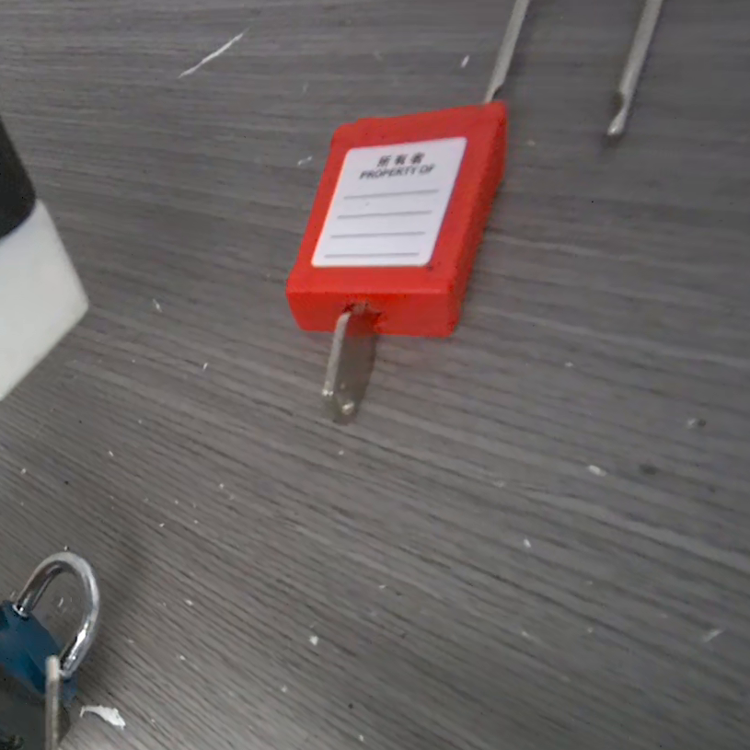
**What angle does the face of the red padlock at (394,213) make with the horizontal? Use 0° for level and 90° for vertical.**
1°.

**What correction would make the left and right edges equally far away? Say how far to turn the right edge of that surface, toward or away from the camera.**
Turn it 12° away from the camera.

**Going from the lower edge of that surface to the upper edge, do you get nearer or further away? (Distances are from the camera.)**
Further away.

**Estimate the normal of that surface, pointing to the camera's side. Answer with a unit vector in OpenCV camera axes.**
[-0.15, -0.43, -0.89]

